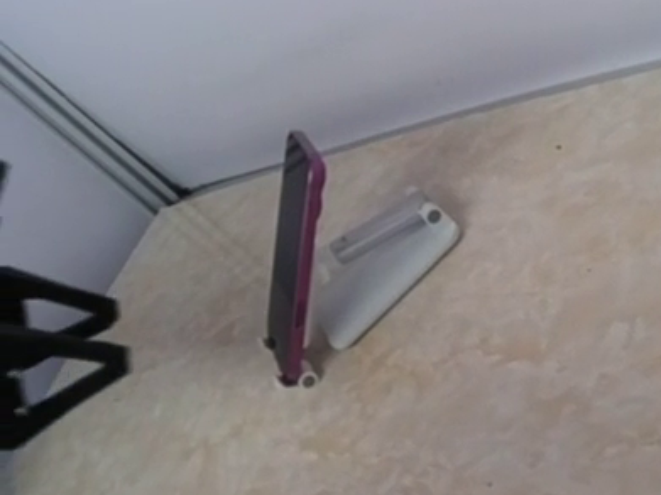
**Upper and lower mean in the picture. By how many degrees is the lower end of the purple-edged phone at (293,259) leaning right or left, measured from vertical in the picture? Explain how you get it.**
Ends: lower (280,385); upper (308,133)
Result: left by 6°

